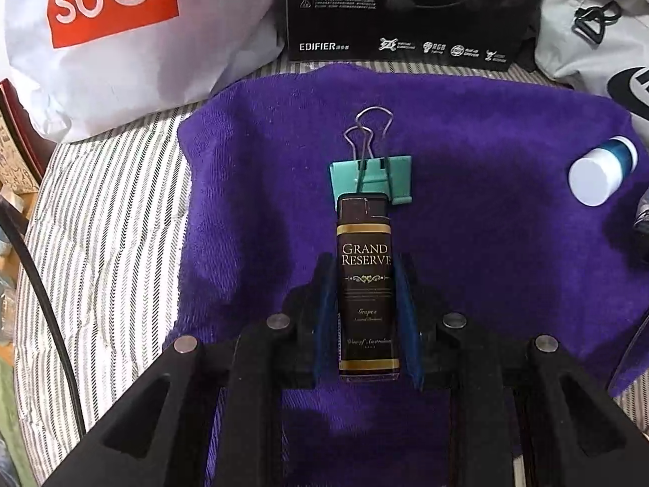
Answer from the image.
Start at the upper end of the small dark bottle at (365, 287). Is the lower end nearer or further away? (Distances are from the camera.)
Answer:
nearer
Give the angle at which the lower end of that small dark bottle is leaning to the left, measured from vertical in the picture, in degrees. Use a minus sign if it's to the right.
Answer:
-2
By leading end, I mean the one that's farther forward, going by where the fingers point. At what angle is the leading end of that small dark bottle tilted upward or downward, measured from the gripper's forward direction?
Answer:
44 degrees up
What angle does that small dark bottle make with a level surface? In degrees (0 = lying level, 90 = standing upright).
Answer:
1 degree
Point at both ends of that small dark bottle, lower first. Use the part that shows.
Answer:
(369, 381) and (362, 193)
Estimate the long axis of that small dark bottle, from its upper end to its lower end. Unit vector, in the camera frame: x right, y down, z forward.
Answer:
x=-0.02, y=0.94, z=-0.33
